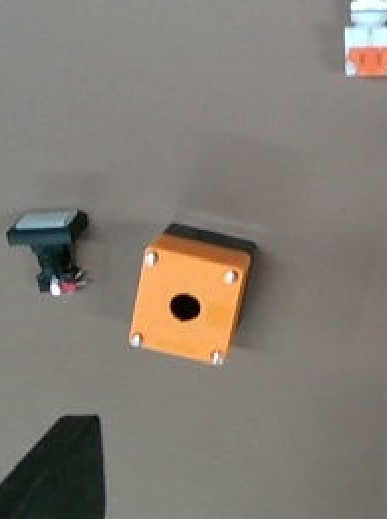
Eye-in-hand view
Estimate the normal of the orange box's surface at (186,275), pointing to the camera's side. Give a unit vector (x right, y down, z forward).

[-0.23, 0.32, -0.92]

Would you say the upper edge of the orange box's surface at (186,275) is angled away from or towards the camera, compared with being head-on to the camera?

towards the camera

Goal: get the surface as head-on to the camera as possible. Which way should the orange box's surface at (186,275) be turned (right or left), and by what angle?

turn it right by 15°

